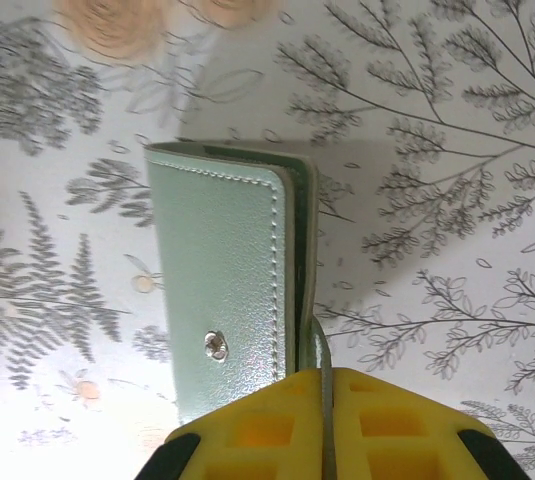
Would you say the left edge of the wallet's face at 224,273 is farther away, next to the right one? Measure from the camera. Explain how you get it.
Normal (right, down, forward): [-0.68, 0.20, -0.70]
Result: Yes
